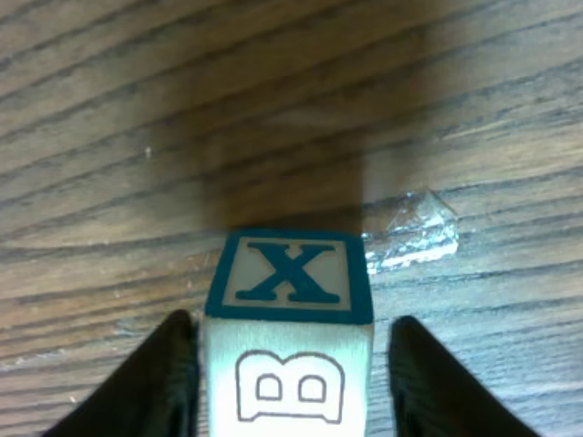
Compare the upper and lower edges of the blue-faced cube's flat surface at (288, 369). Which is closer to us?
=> the upper edge
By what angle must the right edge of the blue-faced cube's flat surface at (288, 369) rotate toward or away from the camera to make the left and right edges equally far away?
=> turn it away from the camera by 4°
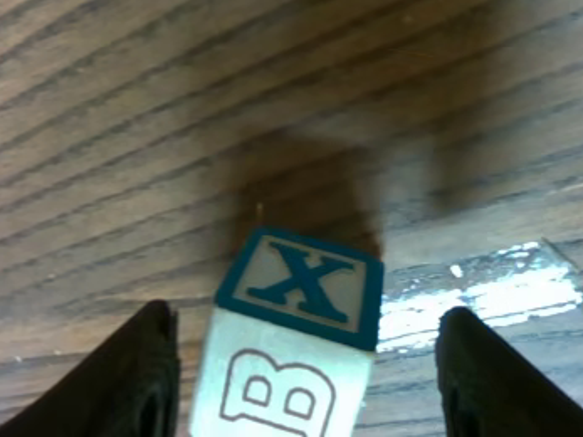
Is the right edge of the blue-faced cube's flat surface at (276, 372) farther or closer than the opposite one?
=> closer
